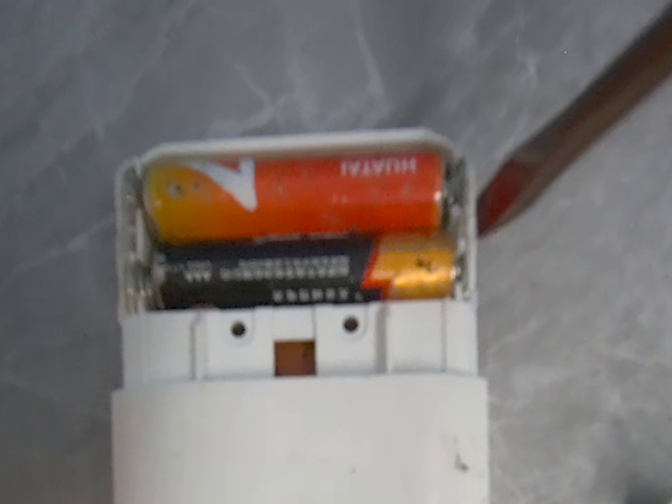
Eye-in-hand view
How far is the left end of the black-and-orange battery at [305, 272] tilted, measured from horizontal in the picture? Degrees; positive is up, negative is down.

-2

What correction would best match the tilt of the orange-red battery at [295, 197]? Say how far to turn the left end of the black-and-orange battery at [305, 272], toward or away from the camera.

Turn it away from the camera by 1°.

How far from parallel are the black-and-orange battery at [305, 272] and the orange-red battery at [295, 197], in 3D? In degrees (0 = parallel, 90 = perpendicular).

1°.

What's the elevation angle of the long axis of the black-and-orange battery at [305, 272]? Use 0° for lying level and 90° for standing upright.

6°.

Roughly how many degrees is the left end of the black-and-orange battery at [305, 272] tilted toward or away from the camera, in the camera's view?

Away from the camera by 4°.

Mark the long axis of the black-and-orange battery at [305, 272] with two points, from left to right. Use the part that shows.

[153, 278] and [456, 267]

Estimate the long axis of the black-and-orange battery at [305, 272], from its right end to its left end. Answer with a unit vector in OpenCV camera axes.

(-1.00, 0.03, 0.02)

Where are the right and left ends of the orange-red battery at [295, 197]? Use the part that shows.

[444, 190] and [145, 204]

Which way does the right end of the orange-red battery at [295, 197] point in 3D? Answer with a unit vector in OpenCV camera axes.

(1.00, -0.03, -0.03)

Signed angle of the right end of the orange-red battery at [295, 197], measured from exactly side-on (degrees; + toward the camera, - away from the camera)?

5

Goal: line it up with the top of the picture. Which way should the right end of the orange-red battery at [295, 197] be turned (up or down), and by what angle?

Turn it down by 3°.

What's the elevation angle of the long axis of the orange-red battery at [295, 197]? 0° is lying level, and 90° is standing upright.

5°.

